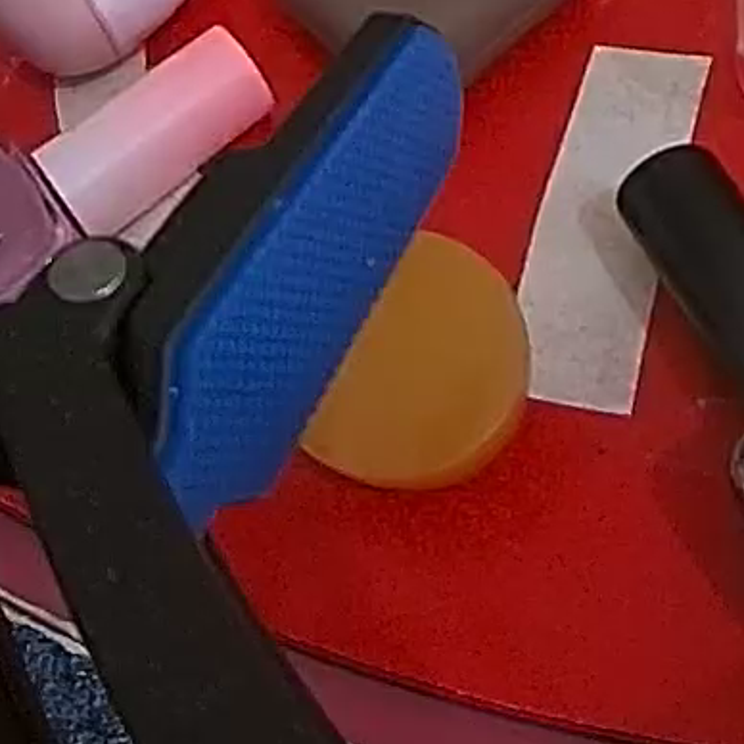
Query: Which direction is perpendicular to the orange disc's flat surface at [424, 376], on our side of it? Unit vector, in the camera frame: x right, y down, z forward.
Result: [-0.31, -0.35, -0.89]
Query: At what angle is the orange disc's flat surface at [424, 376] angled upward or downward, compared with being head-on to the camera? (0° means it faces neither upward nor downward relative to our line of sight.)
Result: Upward by 21 degrees.
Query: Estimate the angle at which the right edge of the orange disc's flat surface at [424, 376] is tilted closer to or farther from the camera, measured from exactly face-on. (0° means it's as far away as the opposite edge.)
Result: Closer to the camera by 17 degrees.
